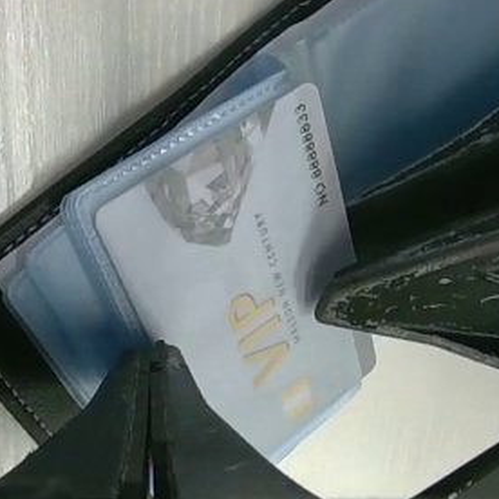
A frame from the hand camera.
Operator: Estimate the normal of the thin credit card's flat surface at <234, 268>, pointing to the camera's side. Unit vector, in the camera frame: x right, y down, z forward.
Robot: [0.61, 0.32, -0.72]
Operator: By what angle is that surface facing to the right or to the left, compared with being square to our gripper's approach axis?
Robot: 34° right.
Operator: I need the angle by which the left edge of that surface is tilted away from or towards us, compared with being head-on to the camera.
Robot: 39° towards.
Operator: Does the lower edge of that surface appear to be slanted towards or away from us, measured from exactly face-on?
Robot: Away.
